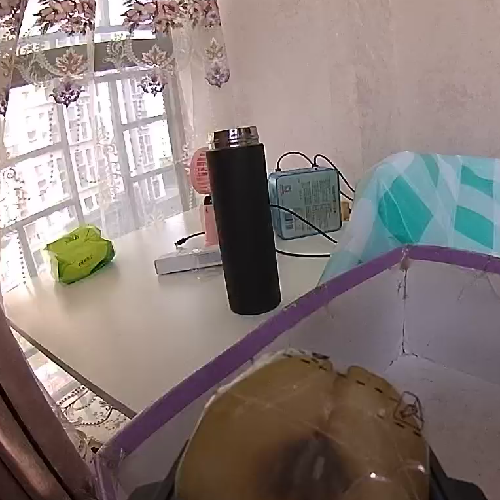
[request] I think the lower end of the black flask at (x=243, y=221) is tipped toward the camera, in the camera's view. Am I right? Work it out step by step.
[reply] Ends: lower (x=256, y=314); upper (x=233, y=128)
Axis, upper to lower (right, down, forward): x=0.13, y=0.95, z=0.28
Result: nope
